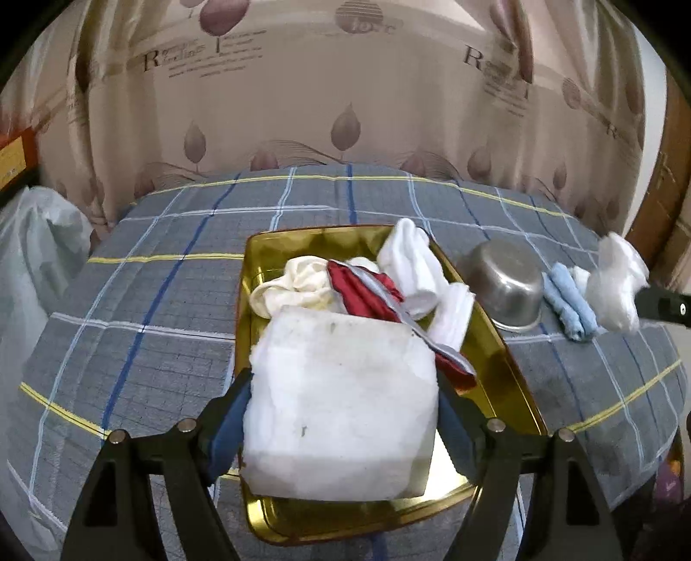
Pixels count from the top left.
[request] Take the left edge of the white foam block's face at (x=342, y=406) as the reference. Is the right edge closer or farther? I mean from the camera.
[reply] Farther
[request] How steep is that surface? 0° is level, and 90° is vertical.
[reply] 21°
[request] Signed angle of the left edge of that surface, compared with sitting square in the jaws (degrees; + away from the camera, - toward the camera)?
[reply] -8
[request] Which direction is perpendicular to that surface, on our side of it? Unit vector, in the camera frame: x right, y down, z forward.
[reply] (0.18, -0.43, -0.89)
